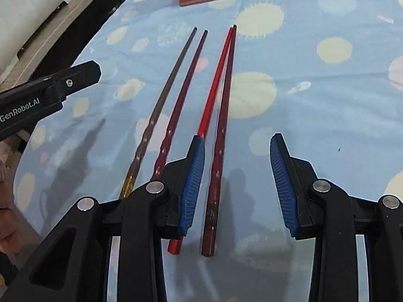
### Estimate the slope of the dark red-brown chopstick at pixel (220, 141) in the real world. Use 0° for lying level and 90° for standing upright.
1 deg

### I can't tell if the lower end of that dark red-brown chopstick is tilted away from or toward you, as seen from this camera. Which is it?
Toward

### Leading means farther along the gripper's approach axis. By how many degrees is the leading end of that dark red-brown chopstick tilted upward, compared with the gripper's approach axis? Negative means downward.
35

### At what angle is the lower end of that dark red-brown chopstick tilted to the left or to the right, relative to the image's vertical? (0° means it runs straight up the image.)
Left by 7 deg

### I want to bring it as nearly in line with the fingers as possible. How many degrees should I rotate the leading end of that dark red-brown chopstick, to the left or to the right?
Turn it left by 5 deg

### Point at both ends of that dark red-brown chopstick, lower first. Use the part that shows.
(207, 256) and (235, 25)

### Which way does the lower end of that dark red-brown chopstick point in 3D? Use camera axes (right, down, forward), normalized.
[-0.15, 0.91, -0.39]

